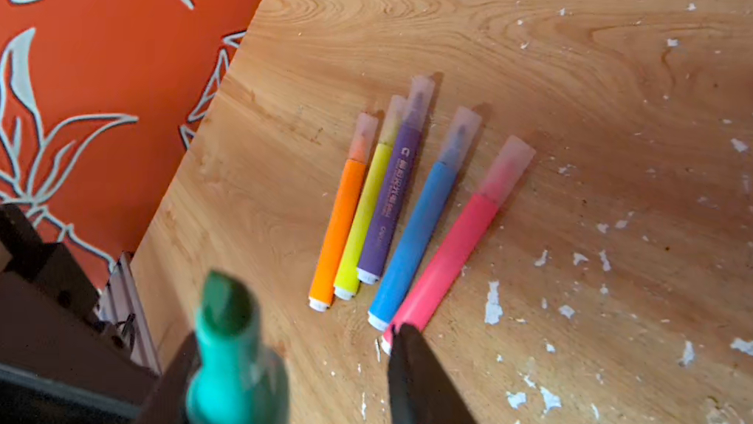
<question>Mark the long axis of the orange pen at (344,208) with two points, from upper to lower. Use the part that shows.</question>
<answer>(370,114) and (315,309)</answer>
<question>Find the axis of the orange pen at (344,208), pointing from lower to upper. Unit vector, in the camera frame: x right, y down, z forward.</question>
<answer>(0.28, -0.95, 0.15)</answer>
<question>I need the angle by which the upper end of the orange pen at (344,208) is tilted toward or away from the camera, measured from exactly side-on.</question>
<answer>8° away from the camera.</answer>
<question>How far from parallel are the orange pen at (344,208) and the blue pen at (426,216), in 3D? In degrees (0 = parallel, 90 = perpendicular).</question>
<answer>15°.</answer>
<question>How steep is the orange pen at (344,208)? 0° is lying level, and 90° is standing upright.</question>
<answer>1°.</answer>
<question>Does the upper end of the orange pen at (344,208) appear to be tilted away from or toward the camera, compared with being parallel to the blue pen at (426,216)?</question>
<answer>Away from the camera.</answer>
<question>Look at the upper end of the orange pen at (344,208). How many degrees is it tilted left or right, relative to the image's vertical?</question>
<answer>16° right.</answer>
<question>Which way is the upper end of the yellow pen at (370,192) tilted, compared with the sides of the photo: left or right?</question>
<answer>Right.</answer>
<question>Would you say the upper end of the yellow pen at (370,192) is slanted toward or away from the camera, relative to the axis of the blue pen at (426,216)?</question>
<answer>Away from the camera.</answer>
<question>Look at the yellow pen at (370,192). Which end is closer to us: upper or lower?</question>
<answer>The lower end.</answer>
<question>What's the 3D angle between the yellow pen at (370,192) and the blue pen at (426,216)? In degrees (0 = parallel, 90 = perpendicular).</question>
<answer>12°.</answer>
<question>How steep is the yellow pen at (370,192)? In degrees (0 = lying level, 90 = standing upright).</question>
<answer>1°.</answer>
